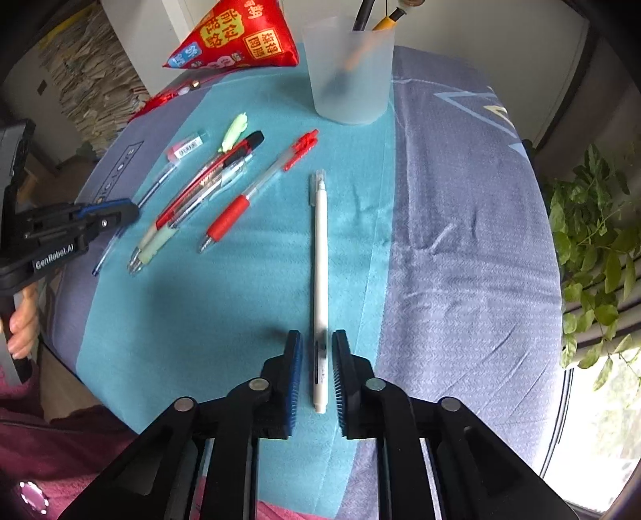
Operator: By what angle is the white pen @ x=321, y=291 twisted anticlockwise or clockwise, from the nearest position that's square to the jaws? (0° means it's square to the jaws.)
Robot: 0 degrees
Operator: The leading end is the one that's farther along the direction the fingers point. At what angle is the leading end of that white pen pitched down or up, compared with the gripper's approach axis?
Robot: 56 degrees up
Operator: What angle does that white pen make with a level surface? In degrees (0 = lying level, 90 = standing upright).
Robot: 1 degree
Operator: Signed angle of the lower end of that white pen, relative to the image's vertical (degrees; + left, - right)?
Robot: 0
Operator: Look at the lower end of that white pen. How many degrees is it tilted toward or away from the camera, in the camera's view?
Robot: 19 degrees toward
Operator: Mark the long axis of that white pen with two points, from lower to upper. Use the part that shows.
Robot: x=320, y=413 and x=320, y=170
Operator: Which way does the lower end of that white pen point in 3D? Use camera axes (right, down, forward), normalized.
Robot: (0.00, 0.93, -0.38)
